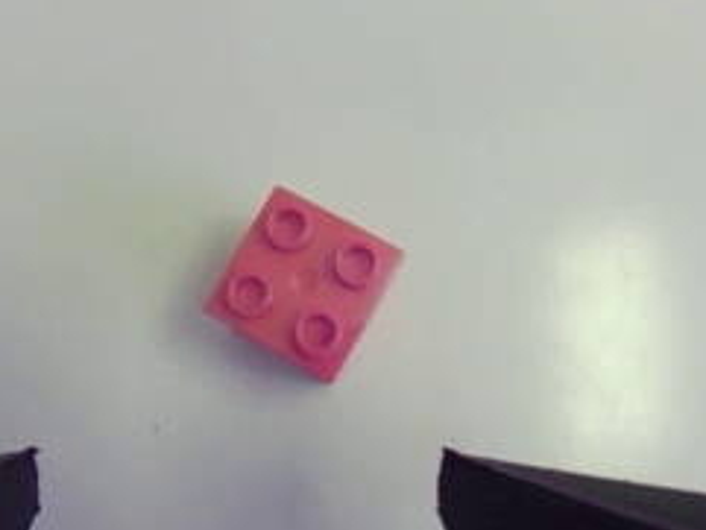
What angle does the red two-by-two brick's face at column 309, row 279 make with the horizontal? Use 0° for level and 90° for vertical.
3 deg.
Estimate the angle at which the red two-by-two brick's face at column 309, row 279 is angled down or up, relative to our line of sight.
Up by 10 deg.
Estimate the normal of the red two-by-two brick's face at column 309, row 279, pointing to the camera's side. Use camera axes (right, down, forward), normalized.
[-0.03, -0.19, -0.98]
